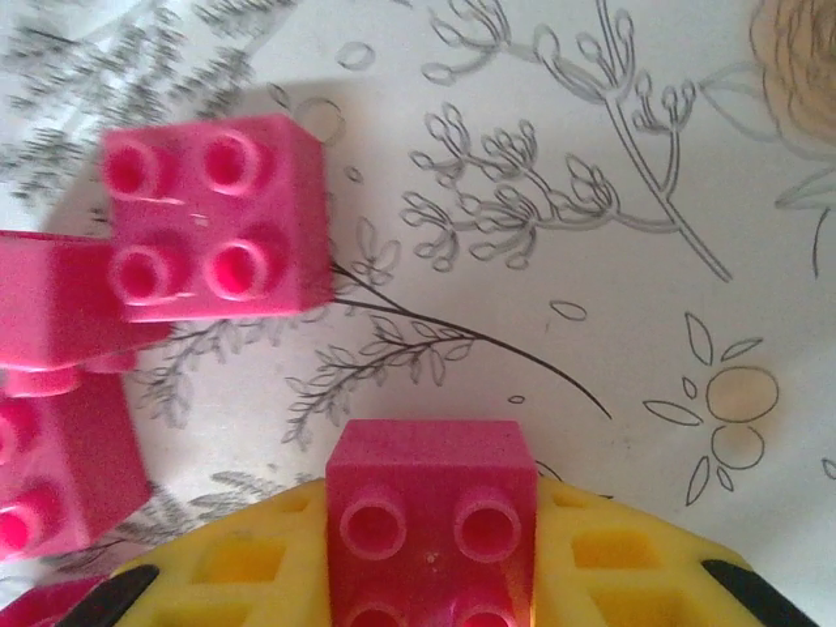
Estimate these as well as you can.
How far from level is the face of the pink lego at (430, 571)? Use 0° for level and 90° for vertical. 4 degrees
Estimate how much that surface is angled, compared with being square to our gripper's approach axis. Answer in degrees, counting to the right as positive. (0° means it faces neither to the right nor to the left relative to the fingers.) -3
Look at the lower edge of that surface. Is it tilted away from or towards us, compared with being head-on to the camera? away from us
